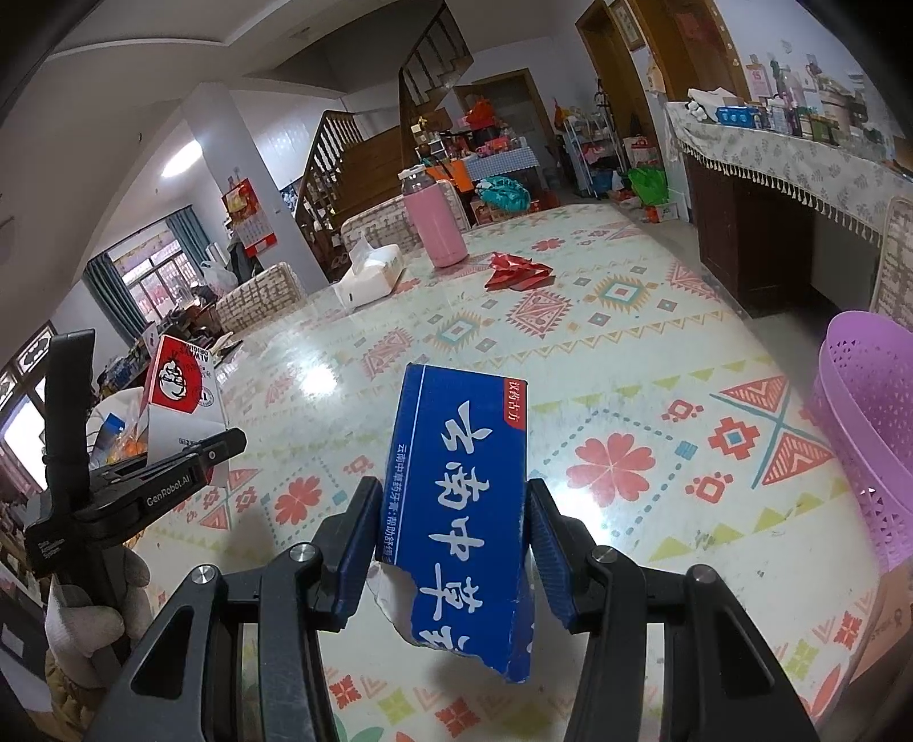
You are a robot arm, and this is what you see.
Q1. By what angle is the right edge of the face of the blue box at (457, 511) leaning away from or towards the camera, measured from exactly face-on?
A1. 2° away

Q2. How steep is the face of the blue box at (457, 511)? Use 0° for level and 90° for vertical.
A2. 30°

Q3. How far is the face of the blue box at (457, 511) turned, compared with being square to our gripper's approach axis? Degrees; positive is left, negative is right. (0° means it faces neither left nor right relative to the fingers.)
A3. -2

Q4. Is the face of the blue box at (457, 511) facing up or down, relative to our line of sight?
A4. up

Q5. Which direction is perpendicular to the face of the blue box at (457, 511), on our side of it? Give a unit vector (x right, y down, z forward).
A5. x=0.04, y=-0.56, z=-0.83

